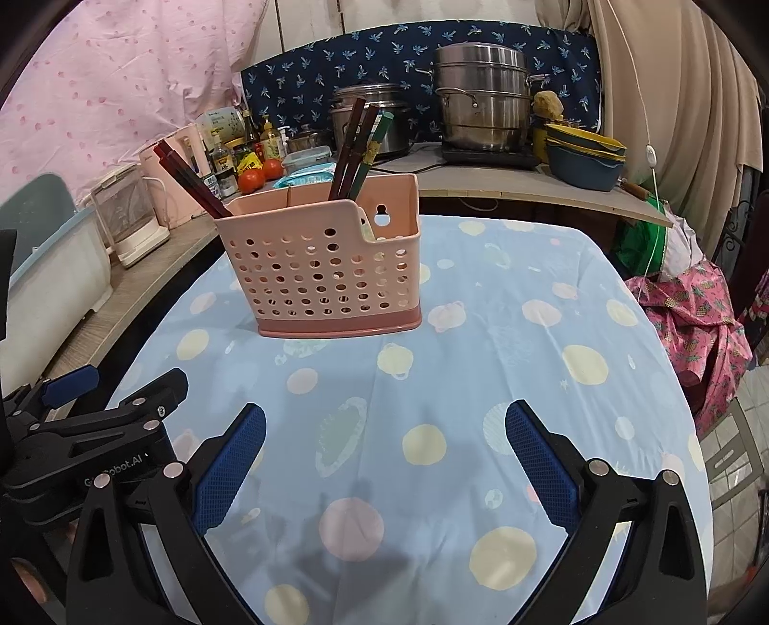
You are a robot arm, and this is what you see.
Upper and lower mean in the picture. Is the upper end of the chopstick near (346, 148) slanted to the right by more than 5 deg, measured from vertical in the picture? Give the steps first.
Ends: upper (361, 98); lower (332, 200)
Result: yes

